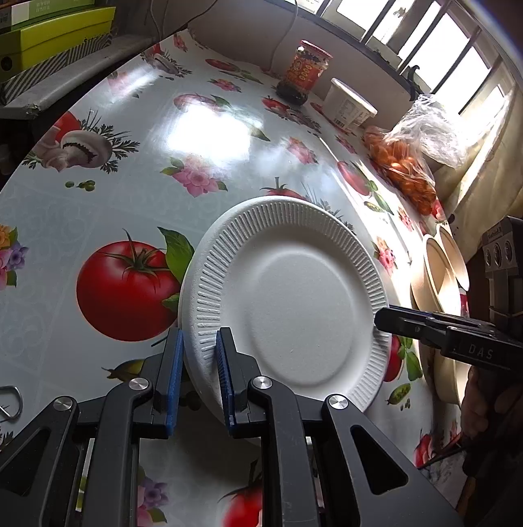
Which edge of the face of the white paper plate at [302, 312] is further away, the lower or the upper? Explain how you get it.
Normal (right, down, forward): [0.48, -0.32, -0.82]
Result: upper

